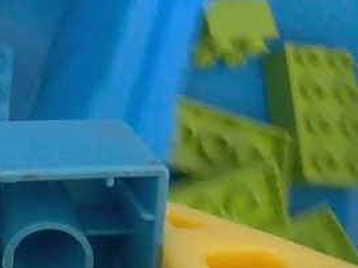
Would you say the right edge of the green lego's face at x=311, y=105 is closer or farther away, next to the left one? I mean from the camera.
Farther away.
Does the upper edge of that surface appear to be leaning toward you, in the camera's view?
No.
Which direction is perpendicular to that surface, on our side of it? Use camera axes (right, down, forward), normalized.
x=0.41, y=-0.21, z=-0.89
